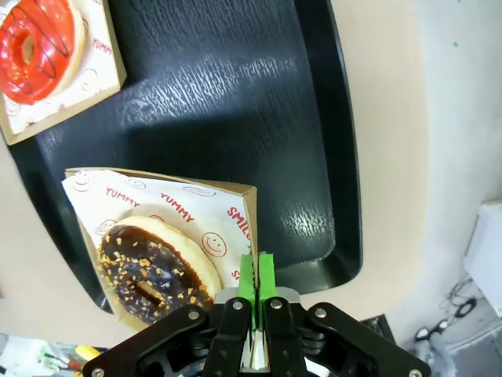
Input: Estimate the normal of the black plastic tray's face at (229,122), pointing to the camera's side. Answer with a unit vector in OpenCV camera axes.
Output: (0.00, 0.44, -0.90)
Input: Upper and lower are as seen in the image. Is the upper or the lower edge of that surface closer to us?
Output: the upper edge
